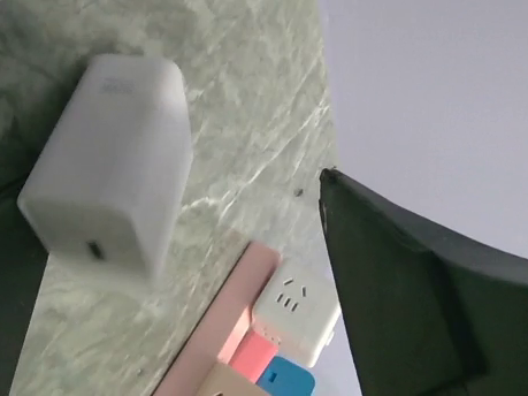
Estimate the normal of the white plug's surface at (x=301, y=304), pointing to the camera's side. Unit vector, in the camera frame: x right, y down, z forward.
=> x=-0.02, y=-0.50, z=-0.87
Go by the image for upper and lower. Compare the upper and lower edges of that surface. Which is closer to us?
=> Lower.
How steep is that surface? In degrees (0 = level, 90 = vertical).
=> 89°.
